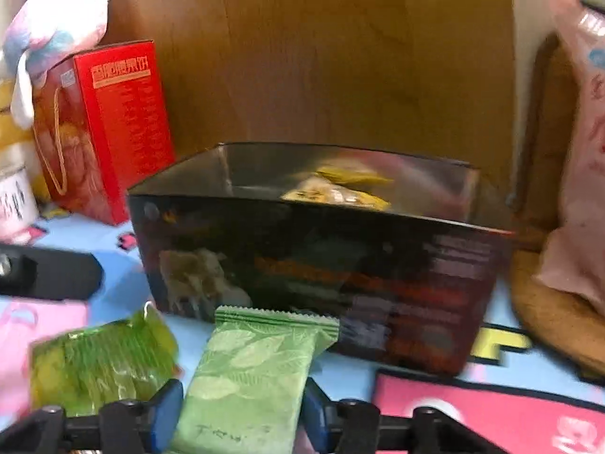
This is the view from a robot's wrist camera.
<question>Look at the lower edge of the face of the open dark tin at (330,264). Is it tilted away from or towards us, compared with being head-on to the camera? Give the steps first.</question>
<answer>Normal (right, down, forward): (-0.30, 0.38, -0.87)
Result: away</answer>
